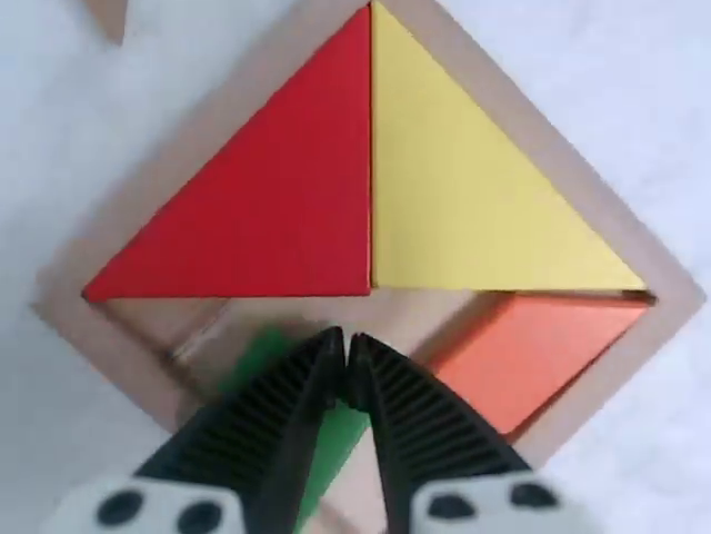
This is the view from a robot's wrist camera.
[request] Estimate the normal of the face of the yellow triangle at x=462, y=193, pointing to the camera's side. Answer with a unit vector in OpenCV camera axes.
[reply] x=0.06, y=0.06, z=-1.00
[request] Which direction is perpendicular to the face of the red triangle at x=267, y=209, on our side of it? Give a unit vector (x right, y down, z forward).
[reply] x=0.02, y=0.07, z=-1.00
